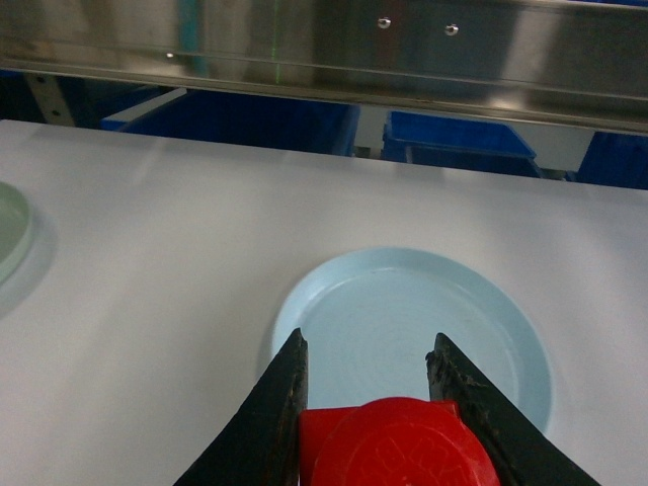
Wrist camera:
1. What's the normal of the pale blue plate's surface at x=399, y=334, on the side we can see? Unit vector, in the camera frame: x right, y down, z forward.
x=0.05, y=-0.71, z=-0.70
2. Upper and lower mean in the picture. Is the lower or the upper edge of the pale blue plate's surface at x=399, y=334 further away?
upper
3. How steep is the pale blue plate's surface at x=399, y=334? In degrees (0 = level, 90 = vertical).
1°
